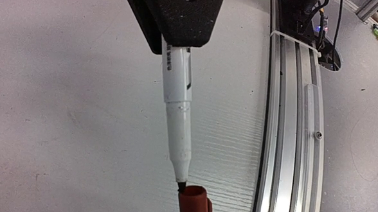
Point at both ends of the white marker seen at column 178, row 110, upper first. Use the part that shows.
column 176, row 38 and column 181, row 182

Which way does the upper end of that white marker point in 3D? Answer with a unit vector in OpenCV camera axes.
x=-0.03, y=-1.00, z=-0.06

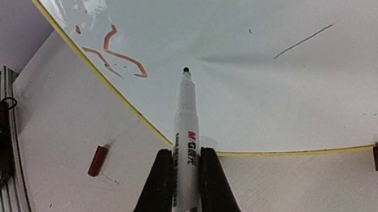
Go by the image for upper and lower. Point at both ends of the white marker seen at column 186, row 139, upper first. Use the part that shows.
column 188, row 67 and column 185, row 211

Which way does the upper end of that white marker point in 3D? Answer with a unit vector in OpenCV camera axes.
x=0.01, y=-0.67, z=0.75

